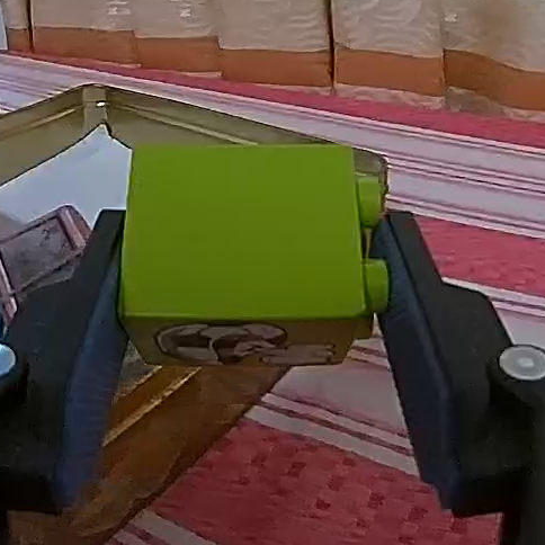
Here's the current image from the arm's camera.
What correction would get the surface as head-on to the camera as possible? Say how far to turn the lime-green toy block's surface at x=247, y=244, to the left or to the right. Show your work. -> Normal (right, down, forward): [0.01, -0.32, -0.95]
Result: Turn it 2° right.
